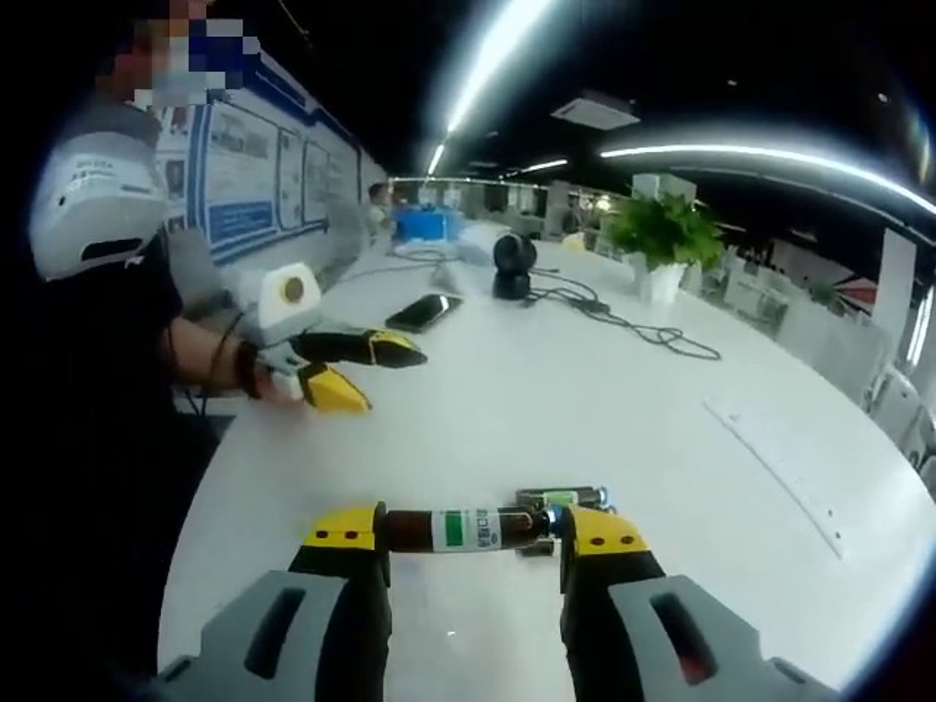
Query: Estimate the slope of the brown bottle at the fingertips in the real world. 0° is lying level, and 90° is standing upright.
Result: 3 degrees.
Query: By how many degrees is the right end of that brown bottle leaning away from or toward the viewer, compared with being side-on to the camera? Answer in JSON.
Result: {"direction": "toward", "degrees": 1}
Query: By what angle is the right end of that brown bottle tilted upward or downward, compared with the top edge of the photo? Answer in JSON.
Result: {"direction": "up", "degrees": 1}
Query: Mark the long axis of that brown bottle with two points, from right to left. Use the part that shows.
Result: (554, 525) and (383, 529)
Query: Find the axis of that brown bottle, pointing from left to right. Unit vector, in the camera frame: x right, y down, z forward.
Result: [1.00, -0.02, 0.00]
